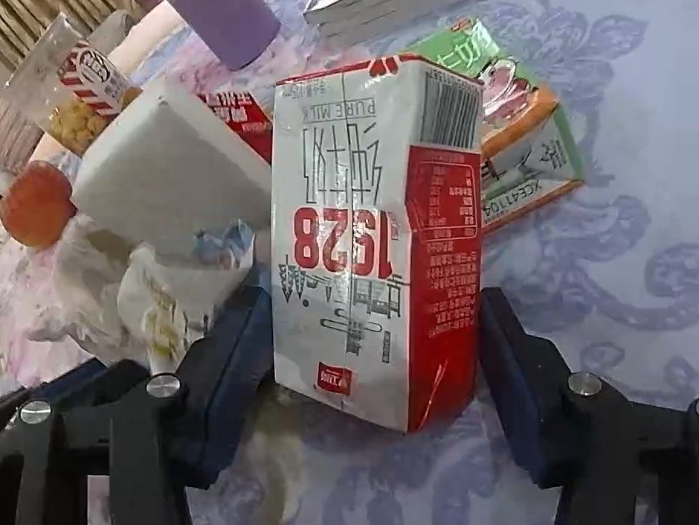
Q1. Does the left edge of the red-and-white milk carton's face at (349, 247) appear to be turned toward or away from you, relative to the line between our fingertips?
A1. away

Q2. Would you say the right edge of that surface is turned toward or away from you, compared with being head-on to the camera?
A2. toward

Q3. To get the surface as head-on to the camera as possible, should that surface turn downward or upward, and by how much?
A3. turn it up by 3 degrees

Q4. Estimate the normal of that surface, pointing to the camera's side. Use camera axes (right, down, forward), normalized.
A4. (-0.61, 0.07, -0.79)

